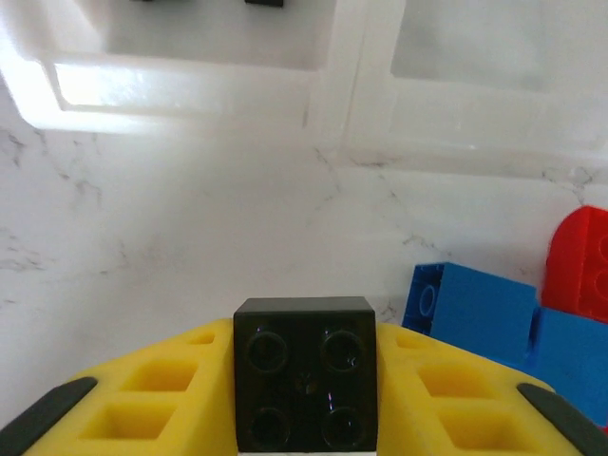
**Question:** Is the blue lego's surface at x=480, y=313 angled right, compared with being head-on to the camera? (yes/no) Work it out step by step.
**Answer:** Normal (right, down, forward): [0.10, -0.15, -0.98]
Result: yes

